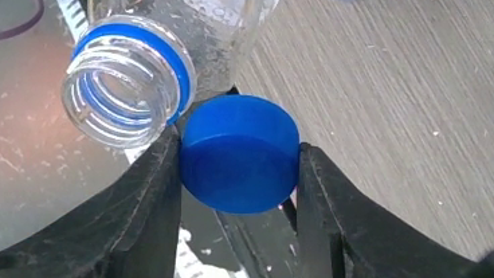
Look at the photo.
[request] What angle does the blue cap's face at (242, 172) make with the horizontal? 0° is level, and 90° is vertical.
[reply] 37 deg.
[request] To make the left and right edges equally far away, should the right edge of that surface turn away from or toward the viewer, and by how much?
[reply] Turn it 4 deg away from the viewer.
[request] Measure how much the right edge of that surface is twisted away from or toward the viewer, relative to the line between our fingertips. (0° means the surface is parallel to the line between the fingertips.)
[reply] 3 deg toward the viewer.
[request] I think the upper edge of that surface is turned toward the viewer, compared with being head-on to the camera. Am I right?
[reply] Yes.
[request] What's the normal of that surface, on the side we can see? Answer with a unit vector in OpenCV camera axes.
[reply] (-0.05, 0.60, -0.80)
